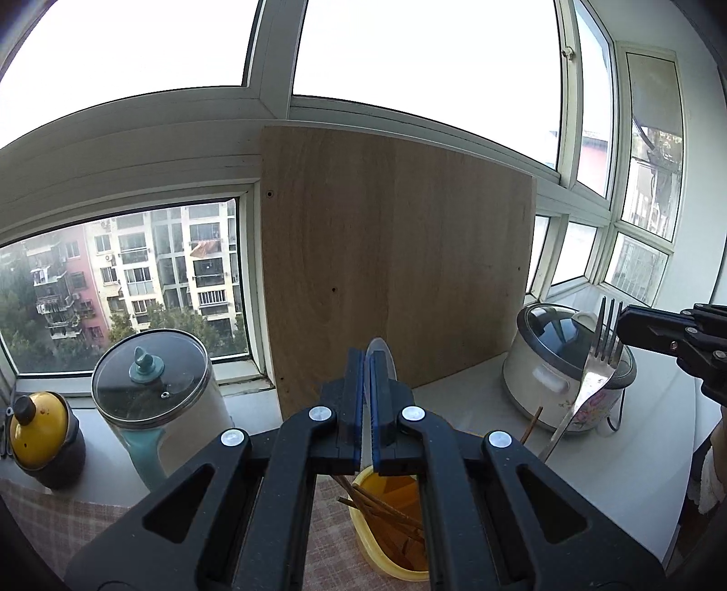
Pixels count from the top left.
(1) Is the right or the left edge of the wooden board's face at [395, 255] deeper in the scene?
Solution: right
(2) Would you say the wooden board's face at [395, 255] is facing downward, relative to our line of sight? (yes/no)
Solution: yes
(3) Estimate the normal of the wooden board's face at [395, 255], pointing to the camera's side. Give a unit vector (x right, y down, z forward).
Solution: [0.43, 0.29, -0.85]
